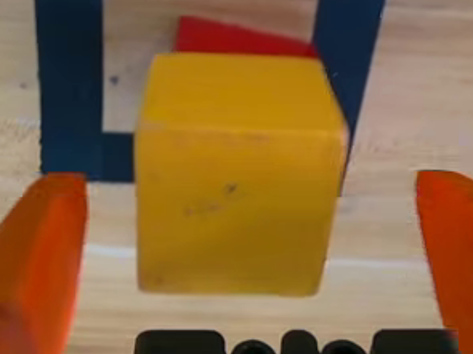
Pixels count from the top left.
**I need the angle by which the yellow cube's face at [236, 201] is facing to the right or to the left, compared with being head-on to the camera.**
Right by 3°

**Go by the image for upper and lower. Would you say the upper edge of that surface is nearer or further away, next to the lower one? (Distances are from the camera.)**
Nearer

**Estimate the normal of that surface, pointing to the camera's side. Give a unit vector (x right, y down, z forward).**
(0.05, 0.53, -0.85)

